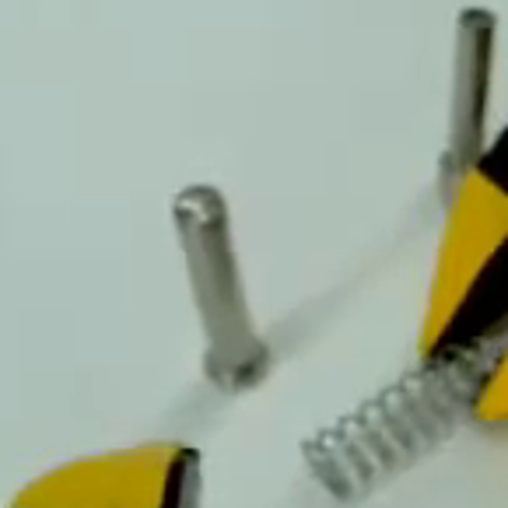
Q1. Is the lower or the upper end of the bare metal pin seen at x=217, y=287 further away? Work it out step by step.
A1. Ends: upper x=193, y=186; lower x=244, y=387
Axis, lower to upper (right, down, forward): x=-0.12, y=-0.69, z=-0.71
Result: The lower end

